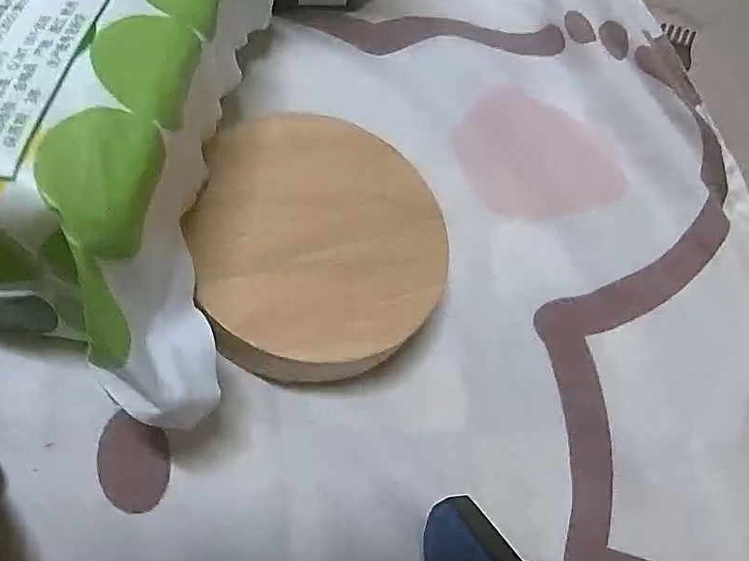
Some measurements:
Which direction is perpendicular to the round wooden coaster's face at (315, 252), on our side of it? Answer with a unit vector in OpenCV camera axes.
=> x=0.31, y=-0.39, z=-0.86
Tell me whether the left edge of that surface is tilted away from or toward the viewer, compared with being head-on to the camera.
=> toward
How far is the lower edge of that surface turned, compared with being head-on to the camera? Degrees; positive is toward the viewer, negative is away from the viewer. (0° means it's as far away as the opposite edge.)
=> 27
